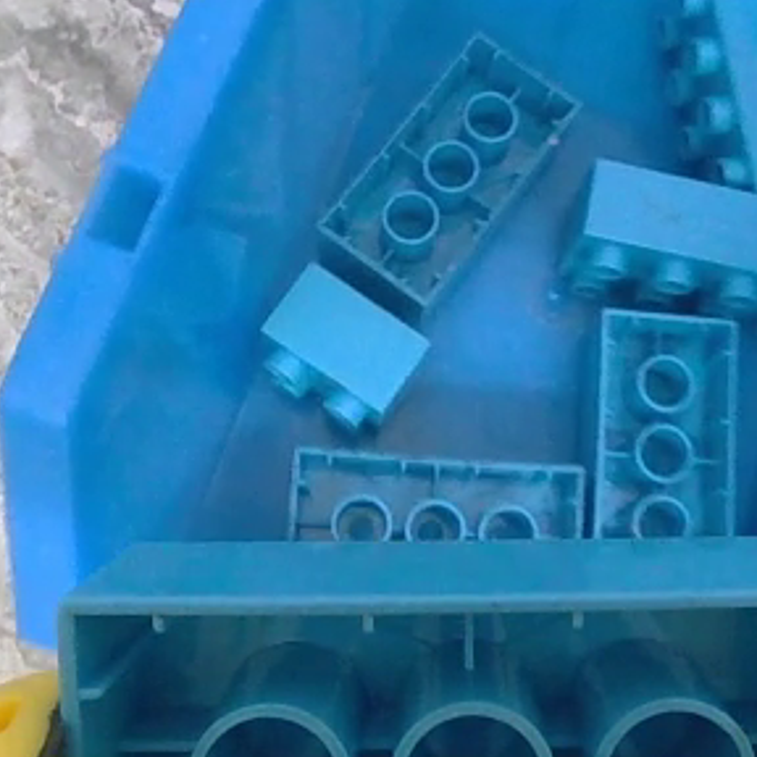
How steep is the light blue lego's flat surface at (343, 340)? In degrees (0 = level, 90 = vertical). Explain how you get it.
Normal (right, down, forward): (0.03, -0.18, -0.98)
Up: (0.00, -0.20, -0.98)
Result: 2°
